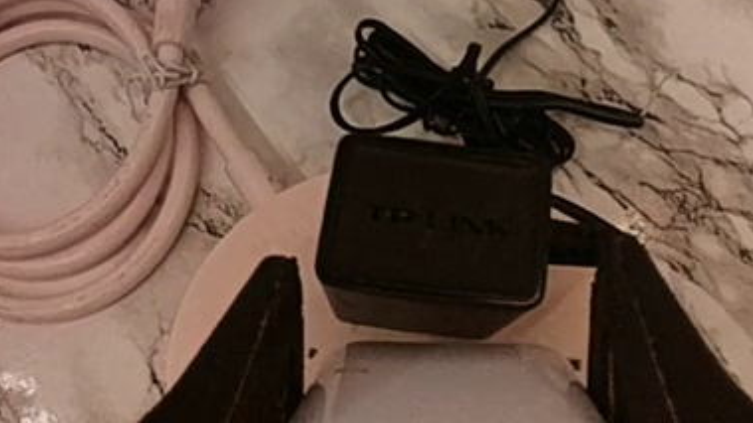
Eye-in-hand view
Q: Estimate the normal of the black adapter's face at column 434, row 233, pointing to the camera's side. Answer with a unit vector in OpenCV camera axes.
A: [-0.04, -0.23, -0.97]
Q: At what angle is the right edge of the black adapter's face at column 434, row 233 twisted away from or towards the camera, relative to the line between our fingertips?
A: Away by 2 deg
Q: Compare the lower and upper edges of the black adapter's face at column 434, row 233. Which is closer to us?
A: Lower
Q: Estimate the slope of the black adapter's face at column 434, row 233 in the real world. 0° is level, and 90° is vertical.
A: 4 deg
